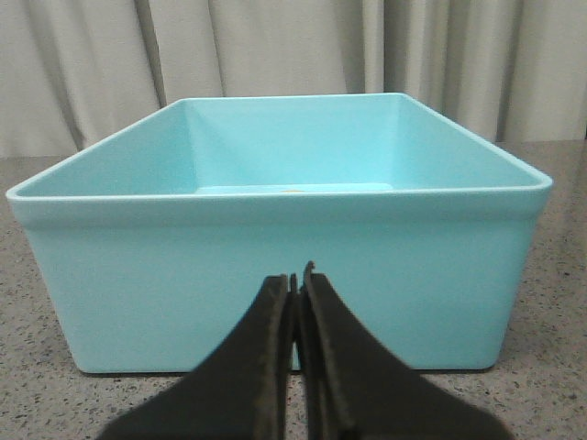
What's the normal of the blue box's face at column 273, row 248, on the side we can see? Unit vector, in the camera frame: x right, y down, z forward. (-0.01, 0.47, -0.88)
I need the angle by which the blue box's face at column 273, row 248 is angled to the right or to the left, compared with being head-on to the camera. to the left by 3 deg
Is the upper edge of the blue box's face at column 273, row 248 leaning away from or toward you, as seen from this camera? toward me
